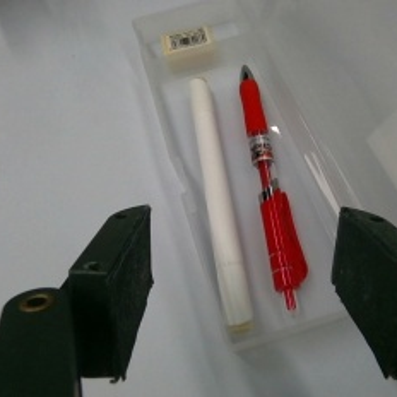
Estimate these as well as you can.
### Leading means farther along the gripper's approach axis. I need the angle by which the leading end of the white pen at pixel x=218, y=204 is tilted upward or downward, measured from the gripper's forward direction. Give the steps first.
Ends: upper x=196, y=77; lower x=240, y=331
Axis, lower to upper (right, down, forward): x=-0.13, y=-0.87, z=0.49
Fingers: x=0.02, y=-0.29, z=0.96
Result: 44 degrees up.

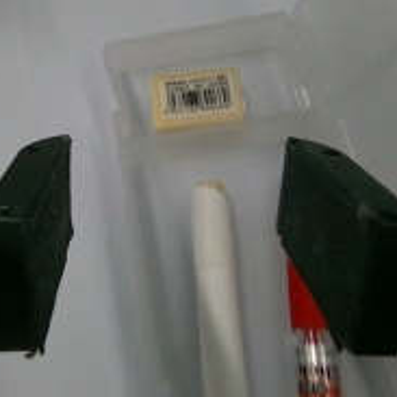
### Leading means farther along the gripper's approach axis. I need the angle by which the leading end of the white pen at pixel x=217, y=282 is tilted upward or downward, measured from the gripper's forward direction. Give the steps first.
Ends: upper x=209, y=182; lower x=226, y=396
Axis, lower to upper (right, down, forward): x=-0.06, y=-0.98, z=0.16
Fingers: x=-0.14, y=-0.43, z=0.89
Result: 55 degrees up.

